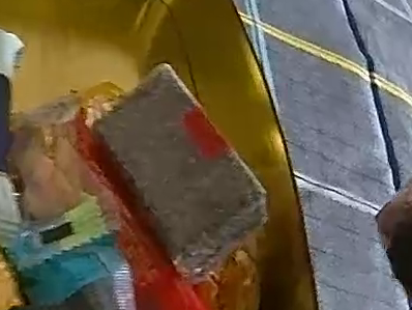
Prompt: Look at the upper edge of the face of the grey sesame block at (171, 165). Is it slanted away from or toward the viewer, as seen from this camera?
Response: Away from the viewer.

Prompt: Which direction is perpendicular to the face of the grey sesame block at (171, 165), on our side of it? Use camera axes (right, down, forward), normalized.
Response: [-0.01, -0.39, -0.92]

